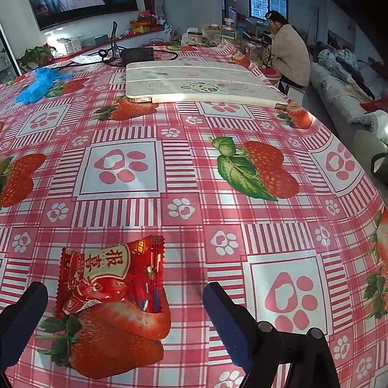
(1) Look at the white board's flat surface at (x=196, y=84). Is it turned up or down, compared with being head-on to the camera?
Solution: up
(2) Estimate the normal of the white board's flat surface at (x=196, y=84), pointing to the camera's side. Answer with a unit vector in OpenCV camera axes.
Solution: (0.12, -0.61, -0.78)
